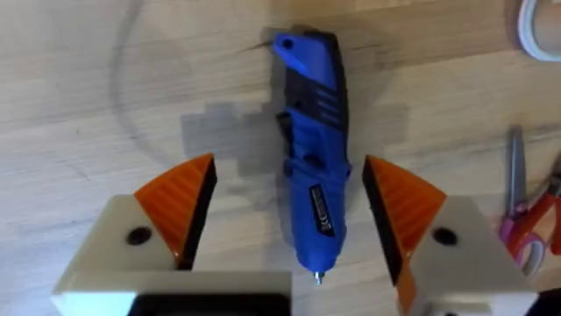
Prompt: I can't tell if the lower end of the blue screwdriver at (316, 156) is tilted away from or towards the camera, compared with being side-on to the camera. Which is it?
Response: away

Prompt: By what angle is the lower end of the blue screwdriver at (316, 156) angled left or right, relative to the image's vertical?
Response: right by 2 deg

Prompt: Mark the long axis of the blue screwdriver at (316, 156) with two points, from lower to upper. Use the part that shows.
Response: (320, 283) and (312, 30)

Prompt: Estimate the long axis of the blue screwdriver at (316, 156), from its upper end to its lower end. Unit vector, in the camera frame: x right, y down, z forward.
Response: [0.07, 0.94, 0.35]

